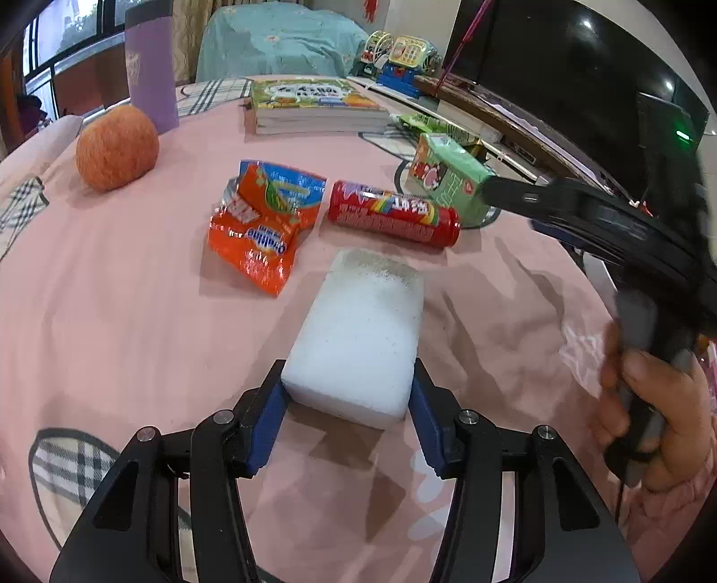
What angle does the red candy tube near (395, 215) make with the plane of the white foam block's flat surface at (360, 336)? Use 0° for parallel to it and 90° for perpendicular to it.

6 degrees

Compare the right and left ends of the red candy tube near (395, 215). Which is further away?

Right

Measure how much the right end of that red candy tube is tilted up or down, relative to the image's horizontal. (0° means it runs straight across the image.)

Down by 14 degrees

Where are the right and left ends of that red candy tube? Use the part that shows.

(459, 232) and (329, 200)

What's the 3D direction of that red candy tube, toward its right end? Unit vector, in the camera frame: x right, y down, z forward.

x=0.97, y=0.19, z=0.14

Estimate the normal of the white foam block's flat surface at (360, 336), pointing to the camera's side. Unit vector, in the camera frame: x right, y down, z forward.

x=0.12, y=-0.63, z=-0.77

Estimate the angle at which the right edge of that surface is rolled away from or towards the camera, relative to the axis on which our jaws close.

Away by 4 degrees

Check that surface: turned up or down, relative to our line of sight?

Up

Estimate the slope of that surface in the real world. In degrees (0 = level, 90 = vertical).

6 degrees

